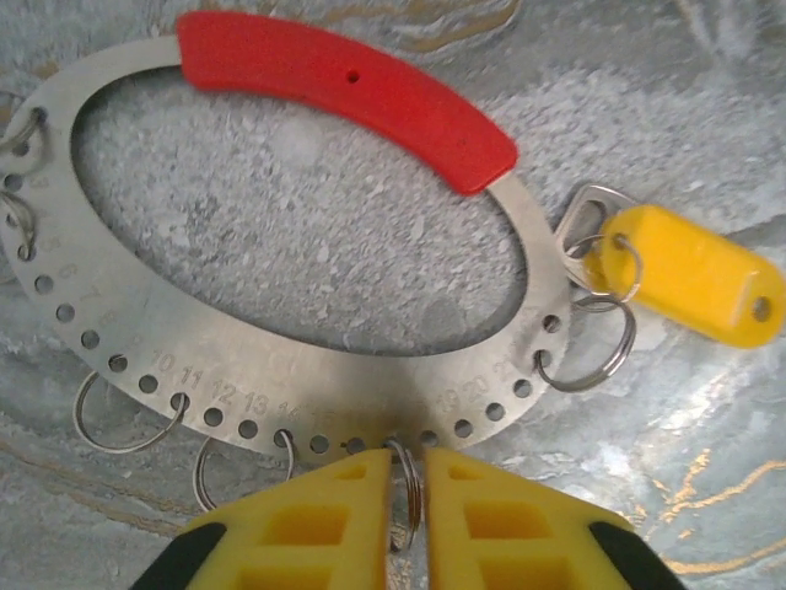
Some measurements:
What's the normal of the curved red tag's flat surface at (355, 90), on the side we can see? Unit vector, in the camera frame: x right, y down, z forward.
x=-0.01, y=0.01, z=-1.00
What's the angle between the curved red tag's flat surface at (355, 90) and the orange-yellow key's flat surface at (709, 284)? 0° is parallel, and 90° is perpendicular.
4 degrees
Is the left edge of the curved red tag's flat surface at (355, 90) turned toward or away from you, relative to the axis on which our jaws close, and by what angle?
toward by 1 degree
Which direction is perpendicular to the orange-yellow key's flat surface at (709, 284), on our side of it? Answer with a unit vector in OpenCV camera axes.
x=0.06, y=0.01, z=-1.00
